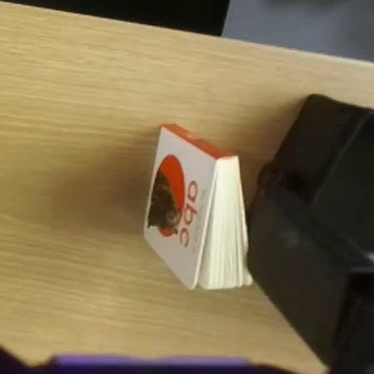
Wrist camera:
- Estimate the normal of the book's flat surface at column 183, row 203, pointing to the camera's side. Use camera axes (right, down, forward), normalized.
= (-0.91, -0.07, -0.40)
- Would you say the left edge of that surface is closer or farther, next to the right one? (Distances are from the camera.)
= Farther.
